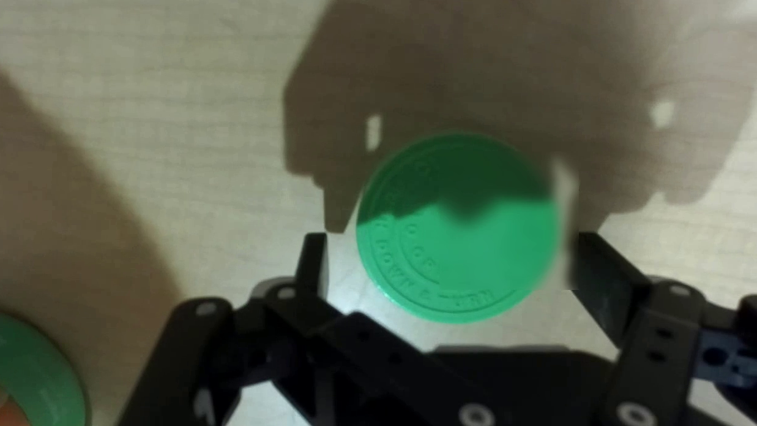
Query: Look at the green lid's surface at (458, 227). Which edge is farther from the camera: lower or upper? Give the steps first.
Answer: Normal (right, down, forward): [-0.05, 0.27, -0.96]
Result: Lower
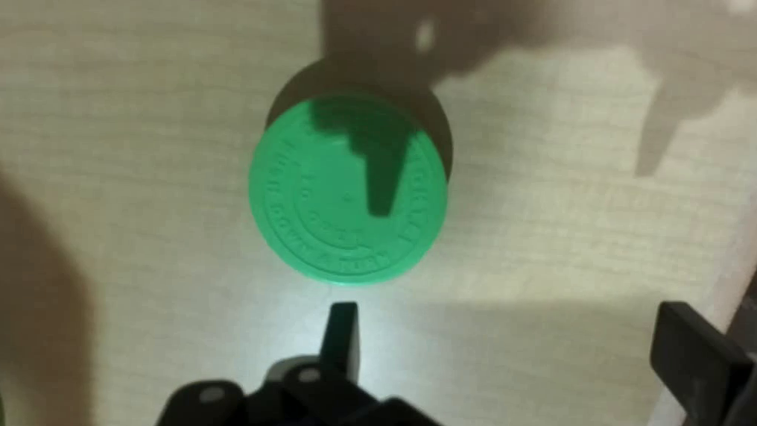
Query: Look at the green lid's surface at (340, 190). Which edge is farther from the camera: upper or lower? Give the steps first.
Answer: Normal (right, down, forward): [-0.03, 0.29, -0.96]
Result: Lower
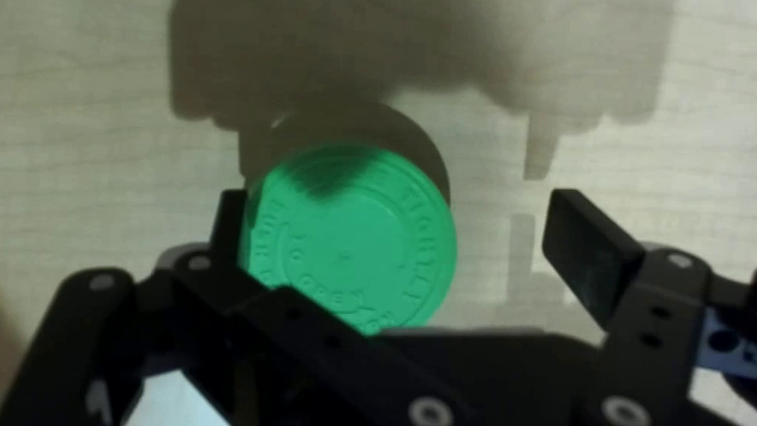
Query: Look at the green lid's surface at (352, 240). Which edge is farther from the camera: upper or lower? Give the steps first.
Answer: Normal (right, down, forward): [0.14, 0.28, -0.95]
Result: Lower
